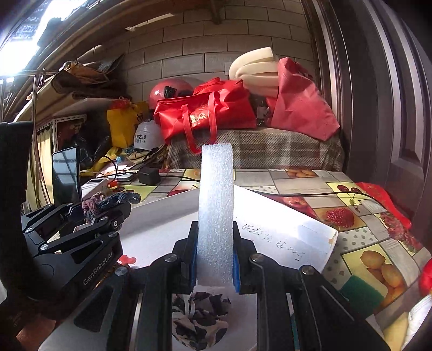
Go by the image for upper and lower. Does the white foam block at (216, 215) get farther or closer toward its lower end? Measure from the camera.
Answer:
closer
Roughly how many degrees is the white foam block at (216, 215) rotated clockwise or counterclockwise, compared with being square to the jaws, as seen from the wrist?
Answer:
1 degree CW
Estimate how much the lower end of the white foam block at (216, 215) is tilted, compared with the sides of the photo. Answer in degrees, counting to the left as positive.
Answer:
0
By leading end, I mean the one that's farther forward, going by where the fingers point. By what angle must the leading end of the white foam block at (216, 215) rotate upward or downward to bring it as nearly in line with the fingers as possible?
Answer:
turn it 50 degrees down
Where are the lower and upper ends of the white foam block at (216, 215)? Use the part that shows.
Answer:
(215, 286) and (216, 143)
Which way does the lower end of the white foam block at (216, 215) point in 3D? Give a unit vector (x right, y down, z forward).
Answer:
x=0.00, y=0.88, z=-0.47
